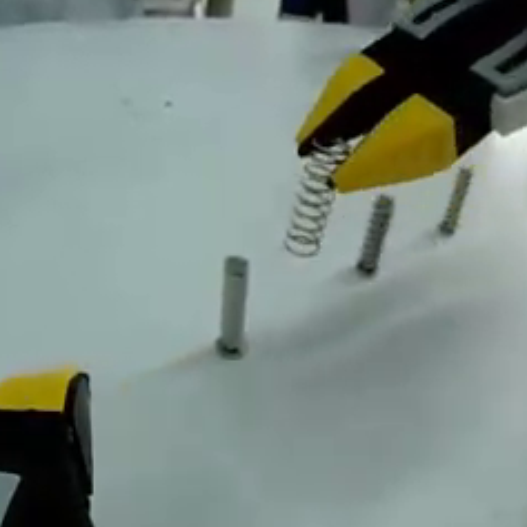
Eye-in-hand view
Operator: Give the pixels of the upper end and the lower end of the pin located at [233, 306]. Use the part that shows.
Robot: [237, 256] and [231, 357]
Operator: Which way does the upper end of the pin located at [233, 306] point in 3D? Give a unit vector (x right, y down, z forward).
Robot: (0.10, -0.79, -0.60)
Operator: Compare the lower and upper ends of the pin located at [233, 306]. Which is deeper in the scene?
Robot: the lower end
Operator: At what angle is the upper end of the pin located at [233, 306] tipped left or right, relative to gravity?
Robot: 0 deg
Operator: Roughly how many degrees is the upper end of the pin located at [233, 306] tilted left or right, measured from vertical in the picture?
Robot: 3 deg right
